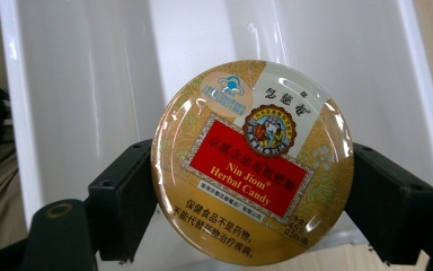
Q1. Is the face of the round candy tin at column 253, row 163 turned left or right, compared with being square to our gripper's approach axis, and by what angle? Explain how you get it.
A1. Normal (right, down, forward): (0.01, -0.02, -1.00)
Fingers: (0.02, -0.31, 0.95)
Result: 2° right

